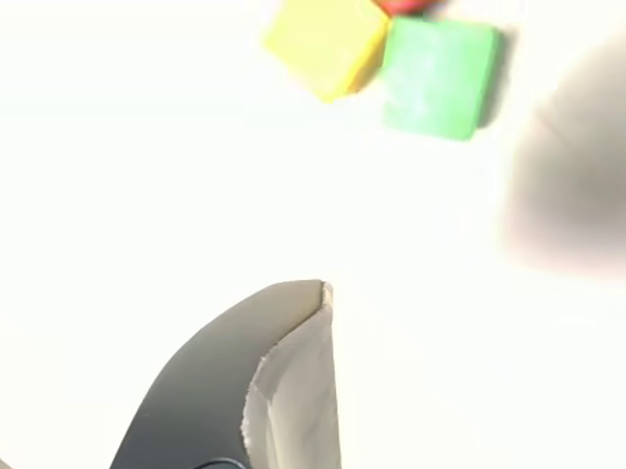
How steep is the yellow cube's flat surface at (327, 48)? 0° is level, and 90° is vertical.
7°.
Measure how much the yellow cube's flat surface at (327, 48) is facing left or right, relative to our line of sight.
17° left.
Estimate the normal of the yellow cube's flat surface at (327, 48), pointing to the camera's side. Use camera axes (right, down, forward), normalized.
(-0.31, 0.19, -0.93)
